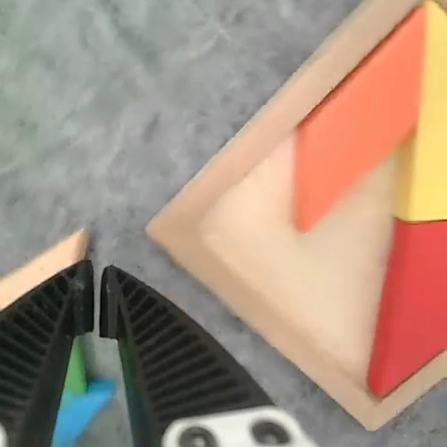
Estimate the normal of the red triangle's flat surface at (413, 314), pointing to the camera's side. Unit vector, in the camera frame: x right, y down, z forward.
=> [0.23, 0.28, -0.93]
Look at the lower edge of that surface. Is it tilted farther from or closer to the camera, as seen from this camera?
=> farther from the camera
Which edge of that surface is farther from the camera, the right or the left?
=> the right edge
